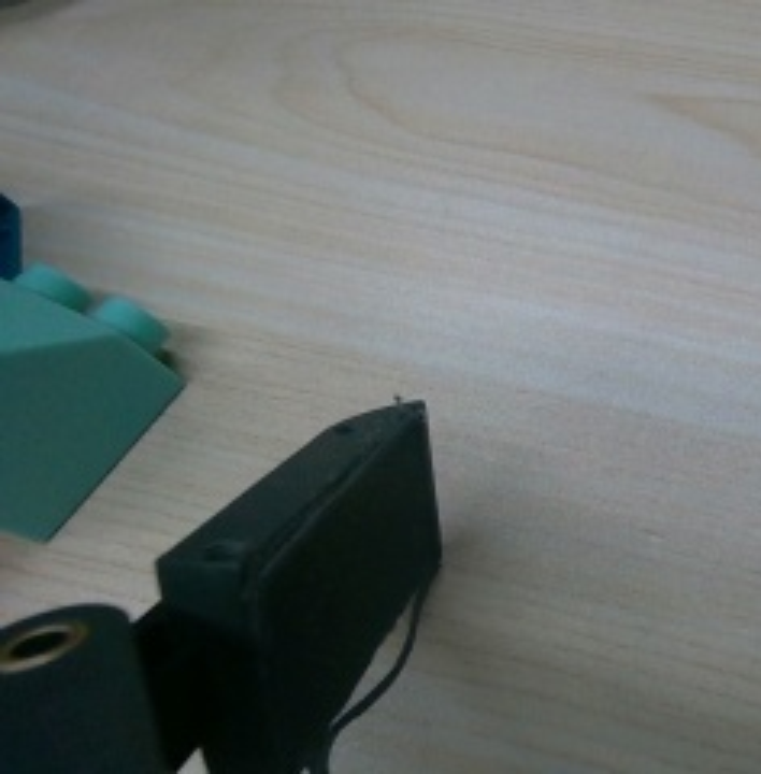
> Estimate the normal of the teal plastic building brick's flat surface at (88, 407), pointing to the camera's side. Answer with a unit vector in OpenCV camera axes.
x=0.73, y=0.32, z=-0.61
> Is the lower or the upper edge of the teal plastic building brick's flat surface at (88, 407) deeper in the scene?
lower
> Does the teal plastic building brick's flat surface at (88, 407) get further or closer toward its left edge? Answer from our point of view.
closer
